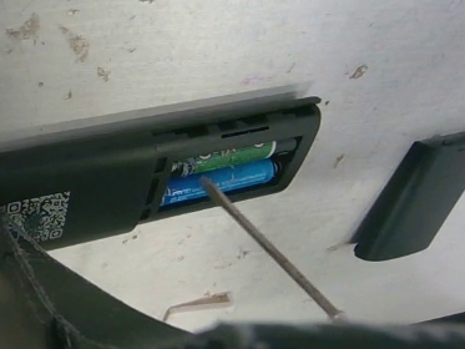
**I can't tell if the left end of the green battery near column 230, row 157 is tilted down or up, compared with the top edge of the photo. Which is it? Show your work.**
Ends: left column 170, row 170; right column 297, row 143
Result: down

